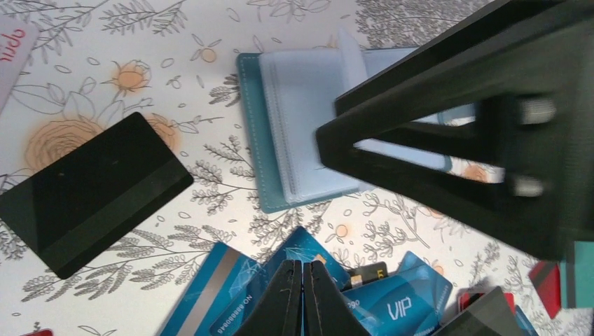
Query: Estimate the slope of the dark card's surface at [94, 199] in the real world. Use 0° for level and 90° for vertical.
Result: 1 degree
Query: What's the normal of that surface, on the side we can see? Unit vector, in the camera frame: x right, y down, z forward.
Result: (0.33, -0.07, -0.94)
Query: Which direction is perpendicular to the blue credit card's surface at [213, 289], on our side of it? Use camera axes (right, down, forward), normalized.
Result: (0.32, -0.12, -0.94)
